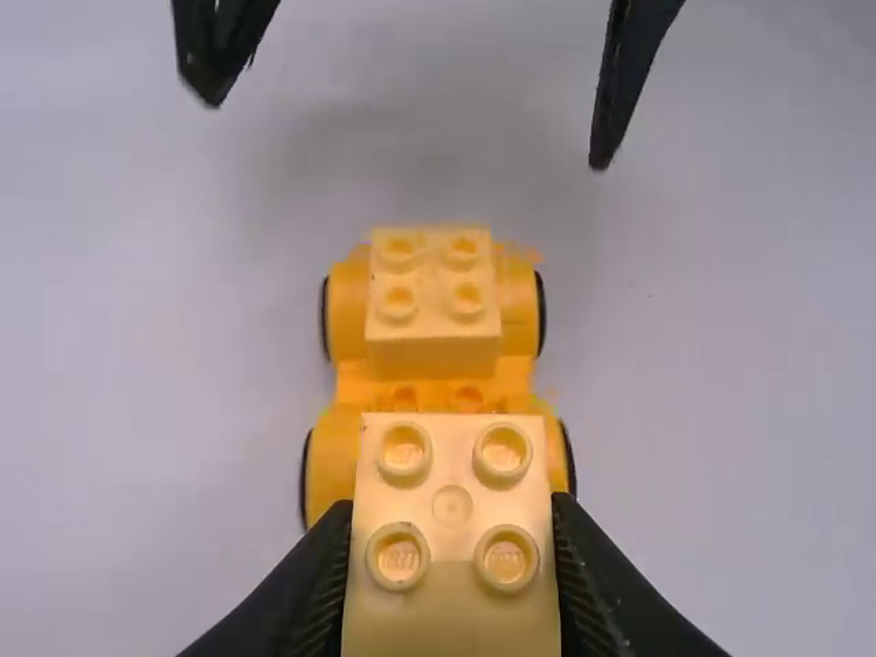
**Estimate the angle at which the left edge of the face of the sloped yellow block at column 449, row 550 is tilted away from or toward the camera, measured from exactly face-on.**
1 degree away

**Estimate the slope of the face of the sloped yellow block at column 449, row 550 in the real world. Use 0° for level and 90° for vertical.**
5 degrees

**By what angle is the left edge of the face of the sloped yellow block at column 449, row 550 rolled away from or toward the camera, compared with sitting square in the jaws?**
1 degree away

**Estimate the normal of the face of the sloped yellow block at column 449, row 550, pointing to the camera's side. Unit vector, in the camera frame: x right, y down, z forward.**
[-0.04, -0.51, -0.86]

